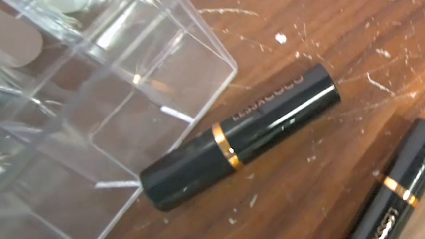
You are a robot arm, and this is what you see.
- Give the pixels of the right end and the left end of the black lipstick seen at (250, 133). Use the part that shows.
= (333, 82) and (147, 196)
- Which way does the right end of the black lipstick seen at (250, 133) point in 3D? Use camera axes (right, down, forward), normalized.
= [0.86, -0.49, -0.15]
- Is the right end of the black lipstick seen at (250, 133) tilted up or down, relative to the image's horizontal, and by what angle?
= up by 31°
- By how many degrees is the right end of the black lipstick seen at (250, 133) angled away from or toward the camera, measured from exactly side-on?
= toward the camera by 5°
